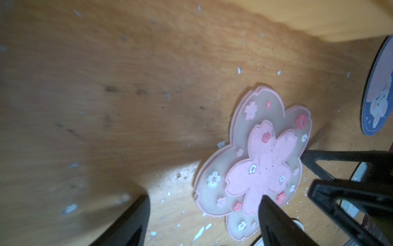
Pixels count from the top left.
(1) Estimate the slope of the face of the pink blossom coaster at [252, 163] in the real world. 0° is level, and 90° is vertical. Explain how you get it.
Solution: Normal (right, down, forward): (0.41, 0.23, -0.88)
Up: (0.42, 0.24, -0.88)
Result: 1 degree
